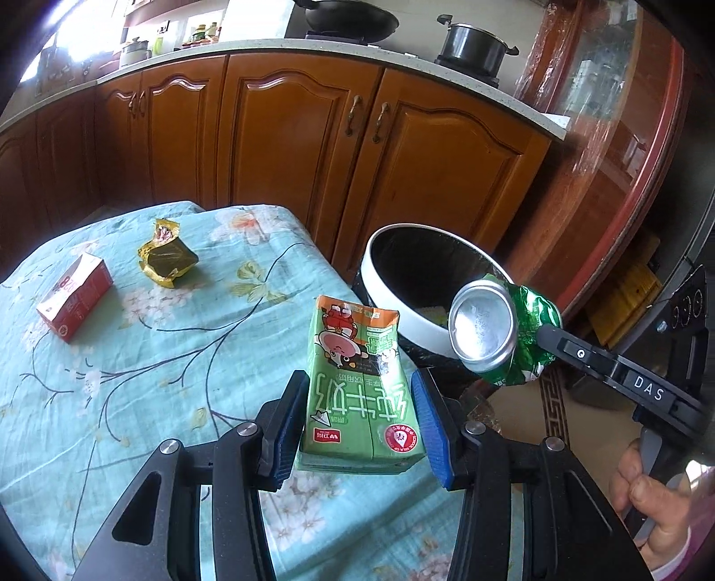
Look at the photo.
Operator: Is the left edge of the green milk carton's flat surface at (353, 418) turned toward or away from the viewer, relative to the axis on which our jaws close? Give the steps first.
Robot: Normal (right, down, forward): x=0.24, y=-0.76, z=-0.61
Line between the fingertips: x=1.00, y=0.01, z=0.00
Result: toward
